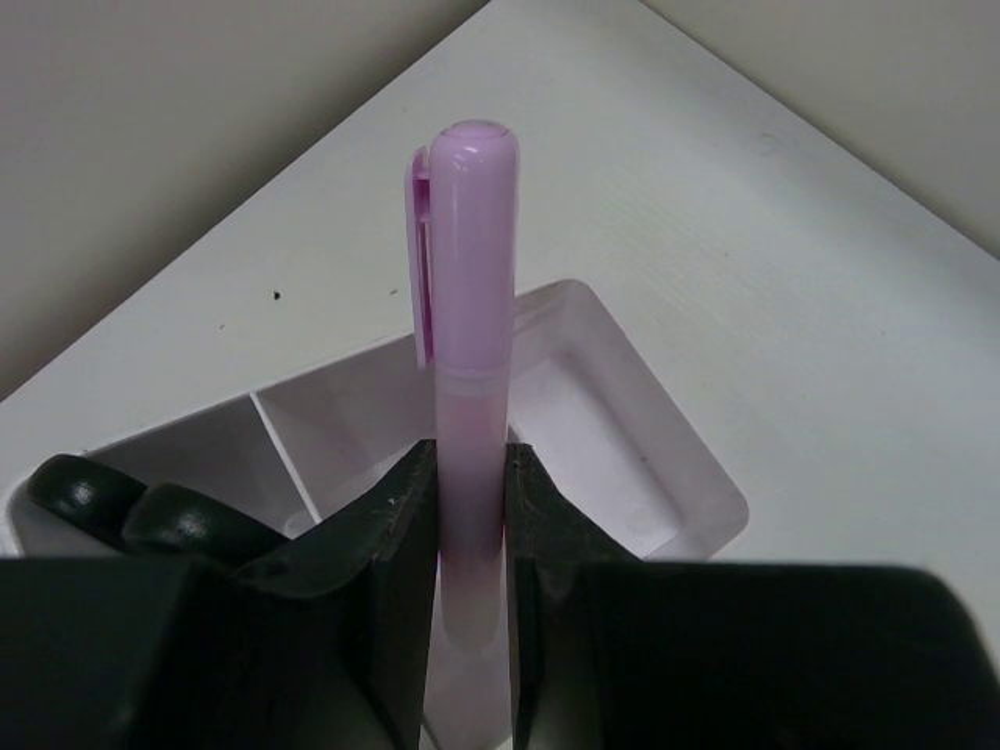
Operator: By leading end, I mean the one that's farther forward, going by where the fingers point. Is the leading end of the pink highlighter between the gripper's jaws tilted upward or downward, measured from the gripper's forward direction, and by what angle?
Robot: 74° upward.
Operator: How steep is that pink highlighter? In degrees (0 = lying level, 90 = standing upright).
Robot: 50°.
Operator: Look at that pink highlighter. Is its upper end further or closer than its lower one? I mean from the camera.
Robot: Closer.
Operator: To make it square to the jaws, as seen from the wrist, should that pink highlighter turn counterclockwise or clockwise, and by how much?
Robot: 0°.
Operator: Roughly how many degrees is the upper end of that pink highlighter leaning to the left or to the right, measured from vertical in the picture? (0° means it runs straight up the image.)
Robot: 1° to the left.
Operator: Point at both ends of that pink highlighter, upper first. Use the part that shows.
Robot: (464, 120) and (473, 649)
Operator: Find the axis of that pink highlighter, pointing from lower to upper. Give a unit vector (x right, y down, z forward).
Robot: x=0.01, y=-0.83, z=-0.56
